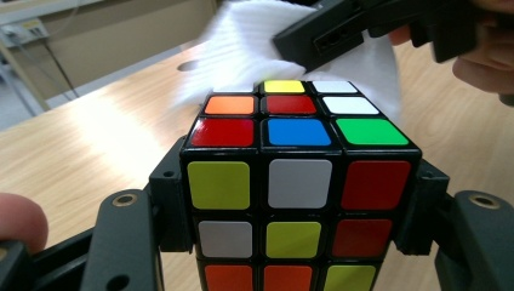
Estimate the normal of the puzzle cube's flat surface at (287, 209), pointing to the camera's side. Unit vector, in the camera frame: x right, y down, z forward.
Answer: x=-0.02, y=0.43, z=-0.90
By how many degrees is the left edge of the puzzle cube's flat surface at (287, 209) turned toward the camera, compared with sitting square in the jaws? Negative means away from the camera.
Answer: -1
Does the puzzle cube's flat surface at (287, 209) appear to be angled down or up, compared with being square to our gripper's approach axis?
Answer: Down.
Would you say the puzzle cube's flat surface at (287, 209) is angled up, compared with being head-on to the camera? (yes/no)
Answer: No.
